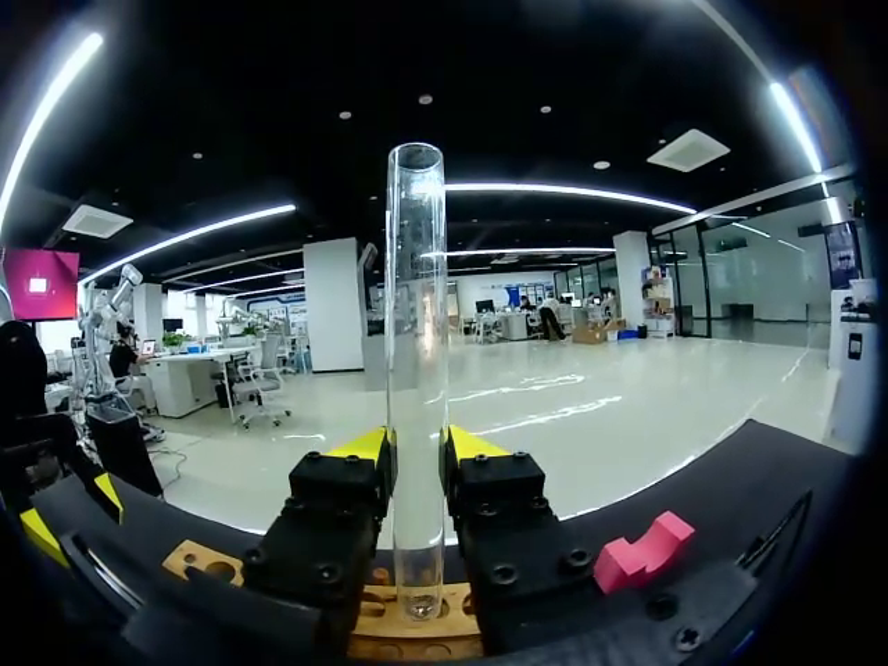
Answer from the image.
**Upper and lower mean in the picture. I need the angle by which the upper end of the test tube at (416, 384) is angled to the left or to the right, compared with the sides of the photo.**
0 deg

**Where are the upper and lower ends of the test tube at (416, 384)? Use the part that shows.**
(419, 143) and (419, 619)

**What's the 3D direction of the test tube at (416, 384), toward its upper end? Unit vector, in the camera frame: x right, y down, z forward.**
x=0.00, y=-1.00, z=0.04

